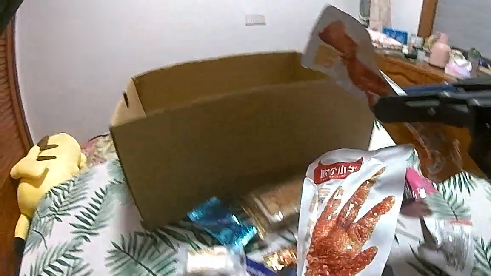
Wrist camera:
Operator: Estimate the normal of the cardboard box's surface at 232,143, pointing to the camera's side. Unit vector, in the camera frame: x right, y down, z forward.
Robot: (0.35, 0.43, -0.83)
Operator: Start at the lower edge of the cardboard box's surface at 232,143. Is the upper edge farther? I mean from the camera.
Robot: No.
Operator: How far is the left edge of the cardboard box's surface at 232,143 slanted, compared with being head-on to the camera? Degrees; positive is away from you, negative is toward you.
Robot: -20
